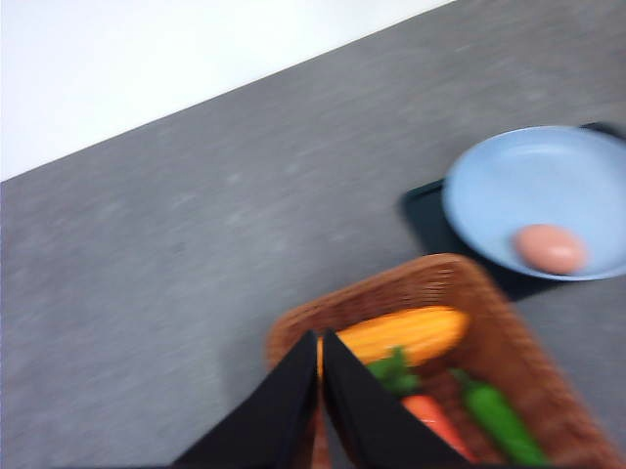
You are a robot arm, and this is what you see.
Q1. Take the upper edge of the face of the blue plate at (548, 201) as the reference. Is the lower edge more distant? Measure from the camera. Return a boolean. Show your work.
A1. Normal (right, down, forward): x=-0.20, y=-0.59, z=-0.78
Result: False

